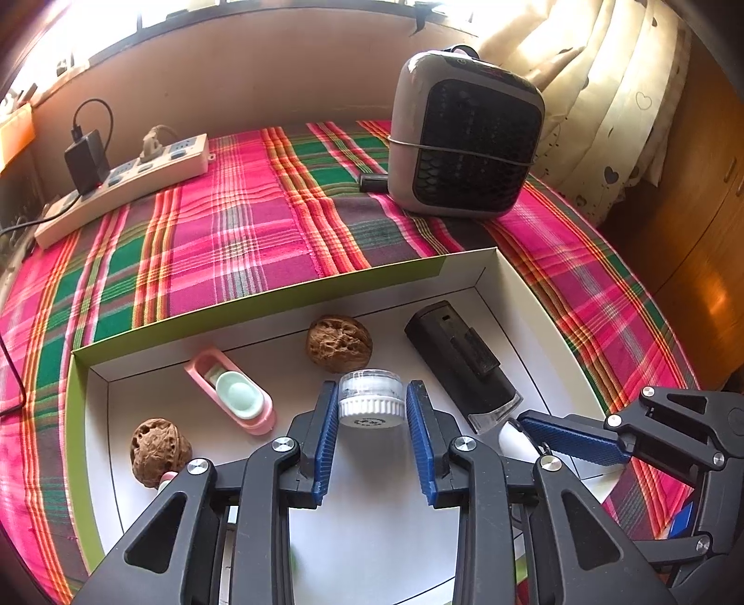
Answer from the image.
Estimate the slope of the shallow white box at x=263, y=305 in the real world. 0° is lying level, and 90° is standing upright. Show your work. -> Ends: right x=461, y=261; left x=74, y=360
Axis, left to right (right, down, forward): (0.92, -0.23, 0.31)
Up: (0.12, -0.61, -0.78)
Result: 1 degree.
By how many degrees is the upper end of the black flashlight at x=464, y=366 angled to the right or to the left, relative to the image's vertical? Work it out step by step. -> Ends: upper x=422, y=308; lower x=505, y=424
Result: Left by 36 degrees.
